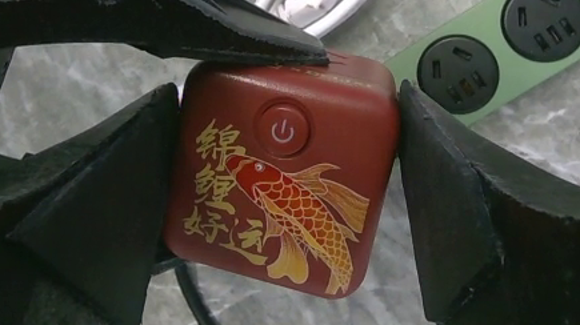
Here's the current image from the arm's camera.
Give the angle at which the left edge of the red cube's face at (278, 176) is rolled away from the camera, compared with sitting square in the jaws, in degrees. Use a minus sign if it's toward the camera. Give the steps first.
Normal (right, down, forward): (-0.11, 0.34, -0.93)
Line between the fingertips: (1.00, 0.01, -0.04)
Result: 4
